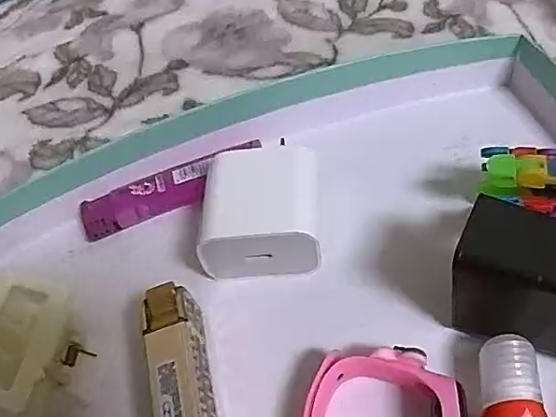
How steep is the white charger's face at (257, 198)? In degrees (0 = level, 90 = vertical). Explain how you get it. Normal (right, down, forward): x=-0.13, y=-0.62, z=-0.78
Up: x=-0.13, y=-0.63, z=-0.76
Result: 1°
